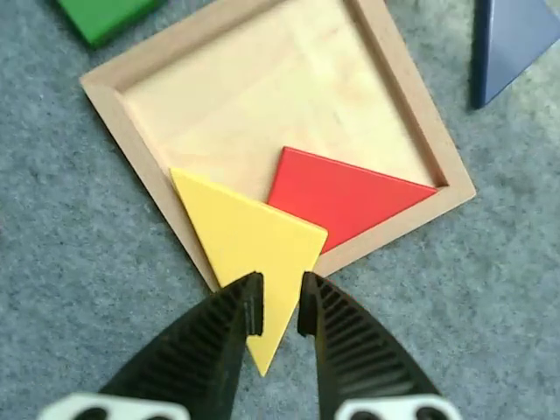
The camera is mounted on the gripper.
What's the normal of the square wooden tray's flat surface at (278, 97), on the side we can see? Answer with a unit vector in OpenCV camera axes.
[0.03, 0.13, -0.99]
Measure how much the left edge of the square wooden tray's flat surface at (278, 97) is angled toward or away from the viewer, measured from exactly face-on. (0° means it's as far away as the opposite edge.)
1 degree toward
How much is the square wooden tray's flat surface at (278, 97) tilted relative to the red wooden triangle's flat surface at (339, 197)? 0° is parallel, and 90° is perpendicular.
1 degree
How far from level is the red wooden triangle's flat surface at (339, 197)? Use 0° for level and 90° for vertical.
0 degrees
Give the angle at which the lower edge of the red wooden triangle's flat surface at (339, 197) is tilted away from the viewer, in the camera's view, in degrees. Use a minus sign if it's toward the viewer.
7
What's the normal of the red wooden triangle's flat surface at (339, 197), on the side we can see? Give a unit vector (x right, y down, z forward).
[0.02, 0.15, -0.99]
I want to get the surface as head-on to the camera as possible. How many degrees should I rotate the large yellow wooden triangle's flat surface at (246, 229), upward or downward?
turn it 12 degrees up
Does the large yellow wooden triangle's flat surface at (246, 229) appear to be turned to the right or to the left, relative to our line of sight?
left
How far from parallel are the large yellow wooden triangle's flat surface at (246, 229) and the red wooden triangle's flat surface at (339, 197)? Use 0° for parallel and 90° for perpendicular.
8 degrees
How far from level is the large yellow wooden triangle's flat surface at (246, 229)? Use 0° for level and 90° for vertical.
8 degrees
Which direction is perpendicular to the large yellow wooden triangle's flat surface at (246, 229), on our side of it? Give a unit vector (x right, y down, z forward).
[-0.12, 0.15, -0.98]
